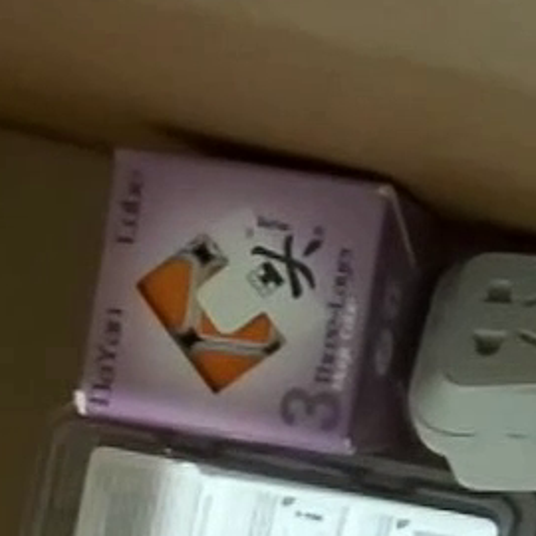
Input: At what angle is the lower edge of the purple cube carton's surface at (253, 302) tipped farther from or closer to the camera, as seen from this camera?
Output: closer by 4 deg
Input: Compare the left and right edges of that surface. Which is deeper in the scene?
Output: left
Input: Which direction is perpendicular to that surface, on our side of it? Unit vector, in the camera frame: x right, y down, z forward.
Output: (-0.33, -0.09, -0.94)
